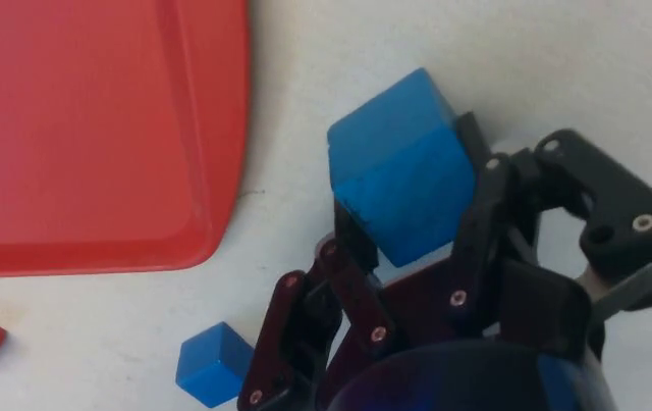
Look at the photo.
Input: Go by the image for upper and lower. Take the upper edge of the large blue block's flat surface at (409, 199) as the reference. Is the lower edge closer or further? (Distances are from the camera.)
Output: further
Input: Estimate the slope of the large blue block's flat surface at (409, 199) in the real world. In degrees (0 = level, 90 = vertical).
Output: 4°
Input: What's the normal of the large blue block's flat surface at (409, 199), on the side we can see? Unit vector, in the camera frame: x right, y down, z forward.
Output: x=0.00, y=0.60, z=-0.80
